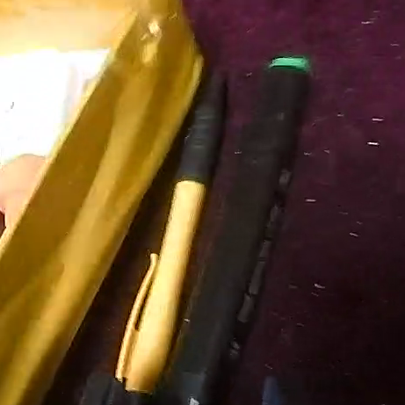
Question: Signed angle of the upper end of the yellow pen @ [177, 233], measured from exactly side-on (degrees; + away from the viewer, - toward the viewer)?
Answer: 27

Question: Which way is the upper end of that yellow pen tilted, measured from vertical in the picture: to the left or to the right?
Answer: Right.

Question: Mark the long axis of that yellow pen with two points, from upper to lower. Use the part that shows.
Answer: [219, 75] and [136, 392]

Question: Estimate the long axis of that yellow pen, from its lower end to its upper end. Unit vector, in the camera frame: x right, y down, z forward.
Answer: (0.21, -0.85, 0.48)

